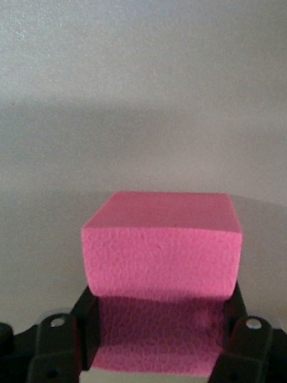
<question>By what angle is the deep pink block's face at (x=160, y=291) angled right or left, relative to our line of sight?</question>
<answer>Left by 7 degrees</answer>
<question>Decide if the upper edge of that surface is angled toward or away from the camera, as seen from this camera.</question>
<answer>Toward the camera</answer>
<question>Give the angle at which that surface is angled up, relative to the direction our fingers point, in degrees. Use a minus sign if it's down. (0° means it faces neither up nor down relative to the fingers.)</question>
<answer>-7</answer>
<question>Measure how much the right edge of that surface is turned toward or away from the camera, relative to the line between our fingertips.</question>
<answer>Toward the camera by 2 degrees</answer>
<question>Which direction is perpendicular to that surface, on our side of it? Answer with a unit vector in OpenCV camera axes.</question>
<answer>x=-0.15, y=0.25, z=-0.96</answer>
